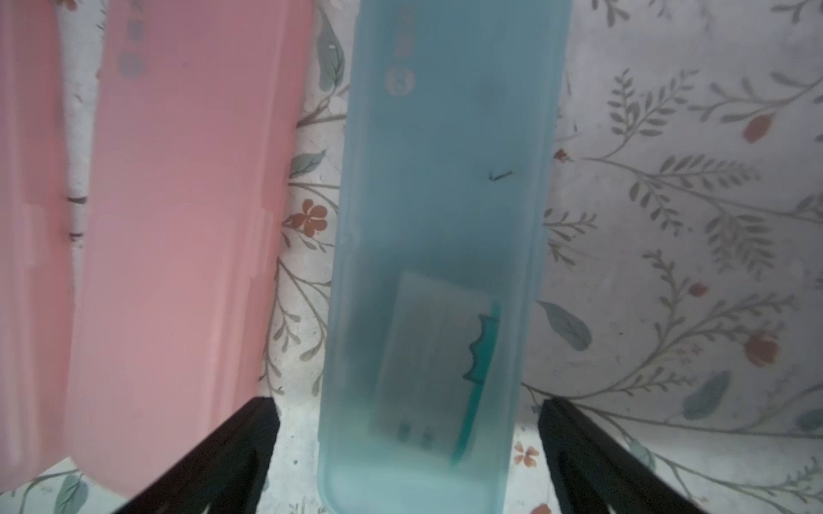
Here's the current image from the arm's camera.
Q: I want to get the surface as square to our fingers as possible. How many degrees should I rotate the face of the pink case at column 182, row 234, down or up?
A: turn it down by 24°
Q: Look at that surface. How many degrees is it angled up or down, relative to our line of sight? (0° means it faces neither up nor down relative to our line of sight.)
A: 0°
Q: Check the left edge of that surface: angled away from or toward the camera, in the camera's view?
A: away
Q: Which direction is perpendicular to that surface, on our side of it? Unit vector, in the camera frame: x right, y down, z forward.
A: [-0.09, 0.05, -0.99]
